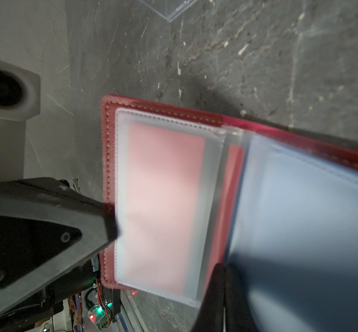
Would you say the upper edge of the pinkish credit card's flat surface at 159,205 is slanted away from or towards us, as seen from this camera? towards
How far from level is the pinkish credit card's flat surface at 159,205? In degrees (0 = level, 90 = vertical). 32°
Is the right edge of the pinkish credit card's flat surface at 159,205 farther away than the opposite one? no
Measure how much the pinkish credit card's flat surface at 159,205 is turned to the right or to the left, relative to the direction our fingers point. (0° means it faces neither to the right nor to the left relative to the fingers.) 14° left
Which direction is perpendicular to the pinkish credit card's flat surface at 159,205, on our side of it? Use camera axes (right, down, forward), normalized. x=-0.46, y=0.26, z=-0.85
